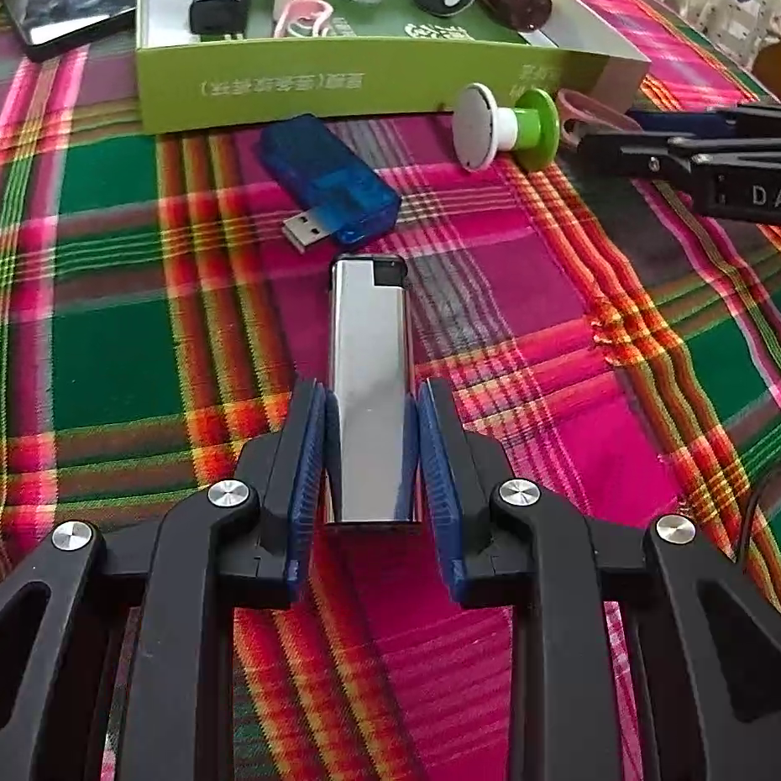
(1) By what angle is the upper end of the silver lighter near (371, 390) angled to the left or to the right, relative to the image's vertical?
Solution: To the left by 1°
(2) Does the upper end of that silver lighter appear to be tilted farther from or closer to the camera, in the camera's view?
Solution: Farther from the camera
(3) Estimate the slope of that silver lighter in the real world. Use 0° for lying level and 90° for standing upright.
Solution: 1°
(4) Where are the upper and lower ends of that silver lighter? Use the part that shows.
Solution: (368, 255) and (374, 524)
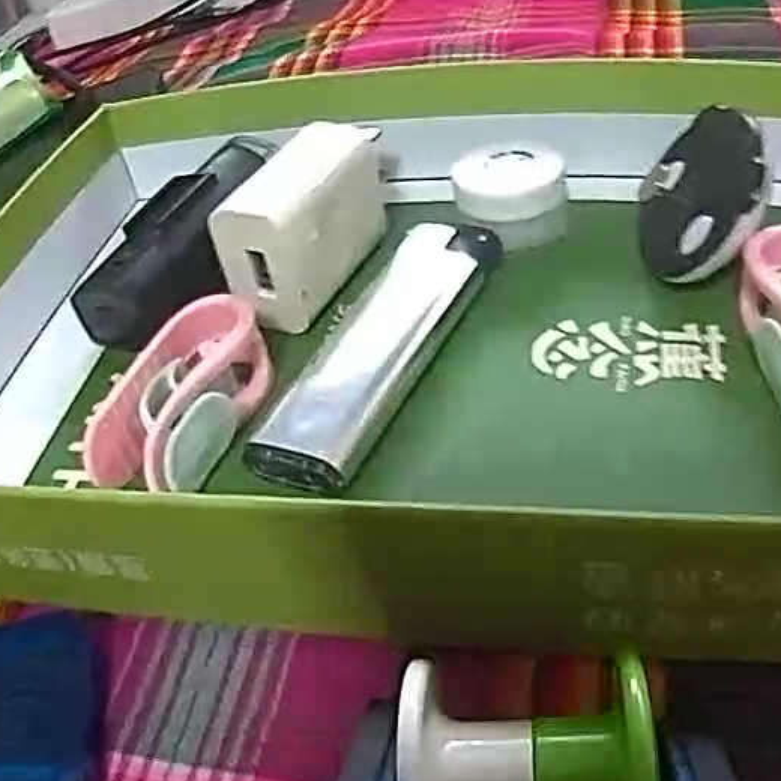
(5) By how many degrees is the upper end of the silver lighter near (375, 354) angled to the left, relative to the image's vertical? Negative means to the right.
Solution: -36
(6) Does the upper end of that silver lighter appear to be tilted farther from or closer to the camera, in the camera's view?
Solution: Farther from the camera
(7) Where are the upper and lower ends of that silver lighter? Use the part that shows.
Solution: (475, 219) and (279, 491)
